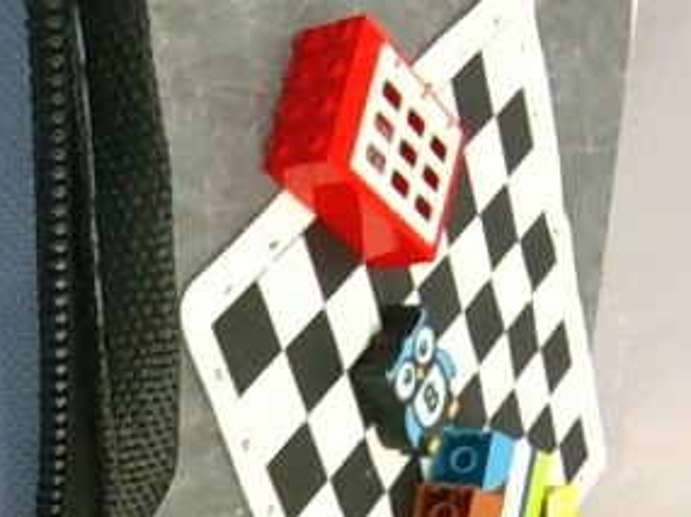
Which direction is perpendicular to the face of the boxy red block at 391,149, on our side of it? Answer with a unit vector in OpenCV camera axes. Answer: x=0.83, y=-0.04, z=-0.56
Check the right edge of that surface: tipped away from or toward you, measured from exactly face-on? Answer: away
